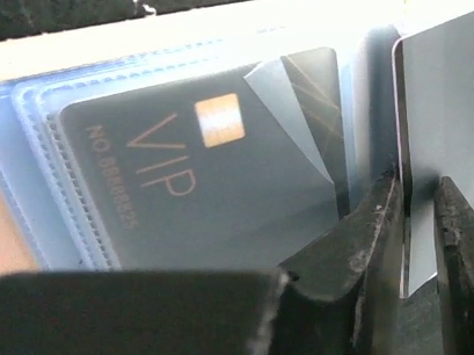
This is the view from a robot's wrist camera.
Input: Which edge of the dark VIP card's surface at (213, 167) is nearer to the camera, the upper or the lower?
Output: upper
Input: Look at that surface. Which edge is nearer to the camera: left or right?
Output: left
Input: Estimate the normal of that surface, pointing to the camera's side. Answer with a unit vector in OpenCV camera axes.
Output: [0.31, 0.38, -0.87]
